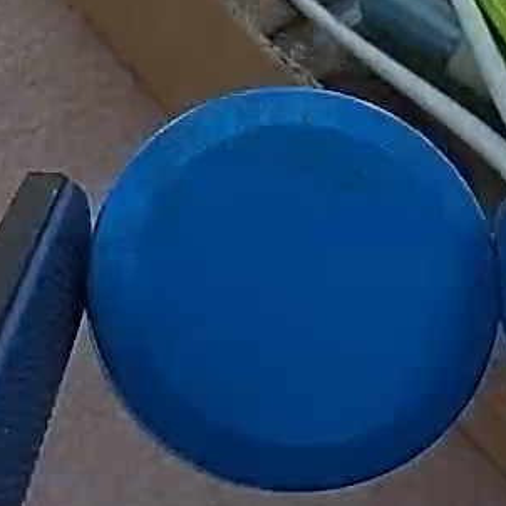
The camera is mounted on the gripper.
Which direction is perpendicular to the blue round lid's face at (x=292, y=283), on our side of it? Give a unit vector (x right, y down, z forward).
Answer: (0.05, -0.05, -1.00)
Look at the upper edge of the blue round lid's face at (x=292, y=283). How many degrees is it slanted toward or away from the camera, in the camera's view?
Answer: away from the camera by 1°
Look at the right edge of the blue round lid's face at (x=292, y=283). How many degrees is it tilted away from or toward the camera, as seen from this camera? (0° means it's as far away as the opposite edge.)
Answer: away from the camera by 5°
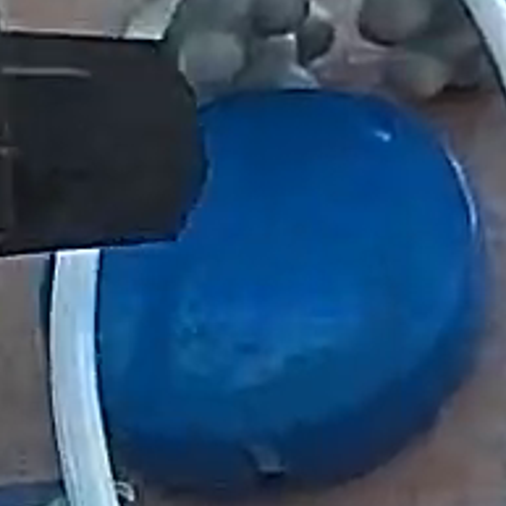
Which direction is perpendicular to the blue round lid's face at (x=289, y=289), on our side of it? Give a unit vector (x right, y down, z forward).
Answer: (-0.27, -0.57, -0.78)
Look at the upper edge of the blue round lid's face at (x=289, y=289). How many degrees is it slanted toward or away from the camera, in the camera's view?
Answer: away from the camera by 35°
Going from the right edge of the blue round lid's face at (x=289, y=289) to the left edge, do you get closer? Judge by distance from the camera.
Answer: no
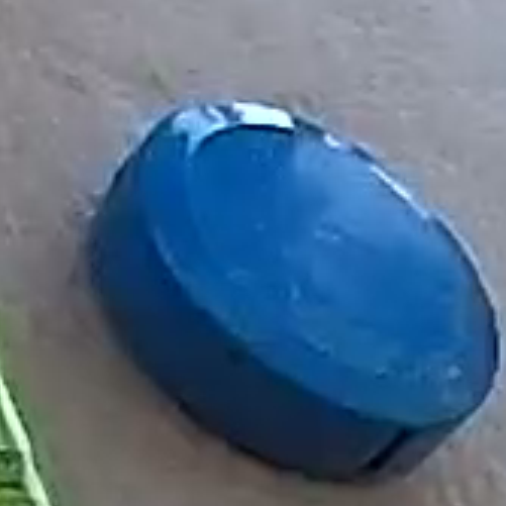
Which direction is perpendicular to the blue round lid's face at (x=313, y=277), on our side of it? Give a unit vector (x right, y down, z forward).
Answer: (0.52, -0.62, -0.59)
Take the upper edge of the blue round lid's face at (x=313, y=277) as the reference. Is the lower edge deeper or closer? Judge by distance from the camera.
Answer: closer
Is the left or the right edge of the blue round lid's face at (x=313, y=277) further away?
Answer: the right edge
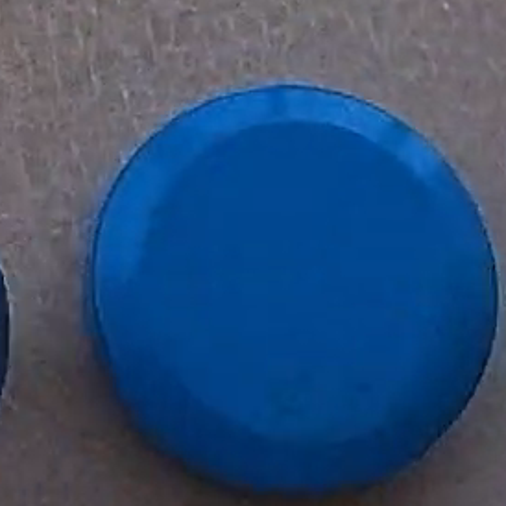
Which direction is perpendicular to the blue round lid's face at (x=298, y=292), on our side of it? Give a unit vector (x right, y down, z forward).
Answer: (0.22, -0.22, -0.95)
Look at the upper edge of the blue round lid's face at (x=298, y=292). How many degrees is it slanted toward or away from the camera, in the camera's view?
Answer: away from the camera by 11°
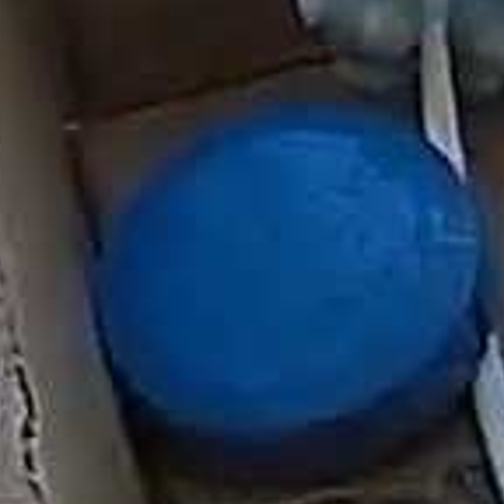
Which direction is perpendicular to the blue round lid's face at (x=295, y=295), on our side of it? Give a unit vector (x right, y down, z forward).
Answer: (-0.24, -0.55, -0.80)
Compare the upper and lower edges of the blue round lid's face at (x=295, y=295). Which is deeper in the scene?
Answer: the upper edge
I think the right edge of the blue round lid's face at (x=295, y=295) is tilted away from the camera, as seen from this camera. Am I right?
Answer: no
